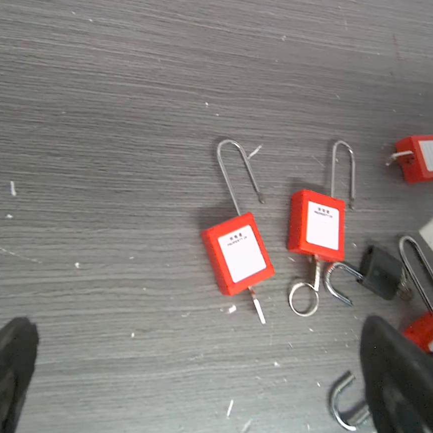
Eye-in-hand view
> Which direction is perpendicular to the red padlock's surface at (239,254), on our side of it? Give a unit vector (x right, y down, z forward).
(0.29, -0.14, -0.95)
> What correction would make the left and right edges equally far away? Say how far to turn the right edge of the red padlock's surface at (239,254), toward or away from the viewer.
Turn it toward the viewer by 20°
